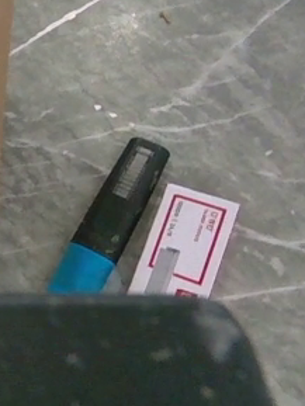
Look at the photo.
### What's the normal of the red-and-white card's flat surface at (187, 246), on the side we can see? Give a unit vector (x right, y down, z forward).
(0.00, -0.31, -0.95)

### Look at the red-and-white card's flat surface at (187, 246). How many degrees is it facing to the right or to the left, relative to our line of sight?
3 degrees to the right

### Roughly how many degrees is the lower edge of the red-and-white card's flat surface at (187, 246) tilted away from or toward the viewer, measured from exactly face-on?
15 degrees toward the viewer

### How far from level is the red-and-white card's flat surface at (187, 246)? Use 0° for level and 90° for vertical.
2 degrees

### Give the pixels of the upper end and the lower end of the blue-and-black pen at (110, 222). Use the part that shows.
(152, 142) and (68, 302)

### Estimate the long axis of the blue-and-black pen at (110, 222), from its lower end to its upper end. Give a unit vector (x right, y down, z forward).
(0.42, -0.85, 0.33)

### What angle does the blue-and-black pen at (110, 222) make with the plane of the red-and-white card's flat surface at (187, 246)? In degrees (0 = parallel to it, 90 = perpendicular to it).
3 degrees

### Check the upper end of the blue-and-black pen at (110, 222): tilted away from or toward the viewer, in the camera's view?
away from the viewer

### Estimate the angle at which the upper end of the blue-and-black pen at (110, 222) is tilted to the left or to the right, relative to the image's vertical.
28 degrees to the right

